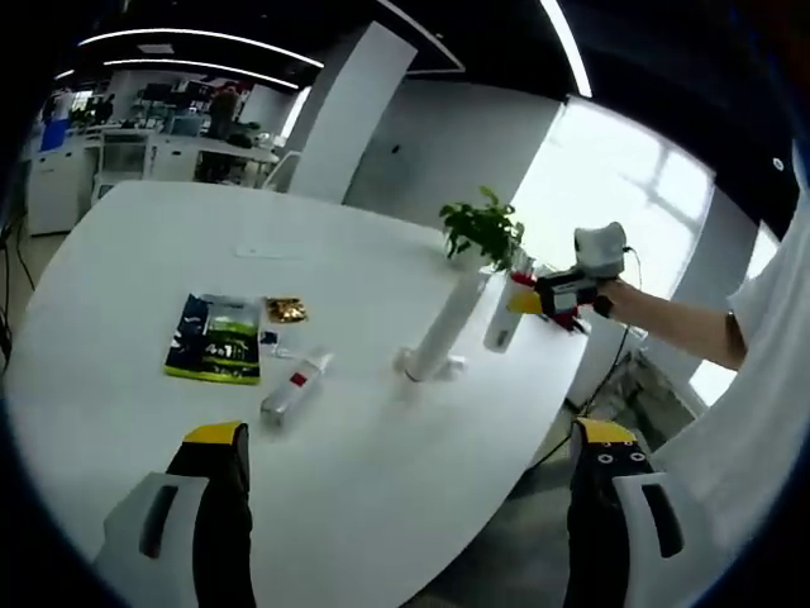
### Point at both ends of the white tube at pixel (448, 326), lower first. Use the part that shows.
(414, 381) and (480, 270)

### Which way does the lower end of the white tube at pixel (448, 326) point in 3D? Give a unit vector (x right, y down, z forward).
[-0.42, 0.83, 0.36]

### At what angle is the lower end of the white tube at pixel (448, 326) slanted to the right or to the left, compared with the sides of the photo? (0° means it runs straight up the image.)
Left by 31°.

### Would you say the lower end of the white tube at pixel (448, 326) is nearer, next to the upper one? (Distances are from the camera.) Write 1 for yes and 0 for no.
0

